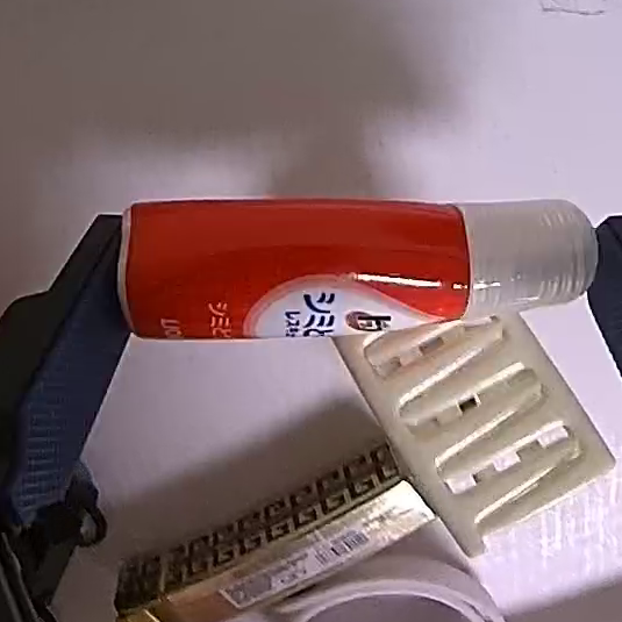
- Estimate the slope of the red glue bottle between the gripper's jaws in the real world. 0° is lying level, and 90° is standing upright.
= 2 degrees
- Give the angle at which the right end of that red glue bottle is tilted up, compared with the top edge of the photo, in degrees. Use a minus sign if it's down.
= 3
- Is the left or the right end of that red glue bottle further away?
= the right end
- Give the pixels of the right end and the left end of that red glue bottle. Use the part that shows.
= (596, 246) and (118, 272)
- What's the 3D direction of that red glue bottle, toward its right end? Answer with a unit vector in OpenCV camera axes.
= (1.00, -0.05, 0.08)
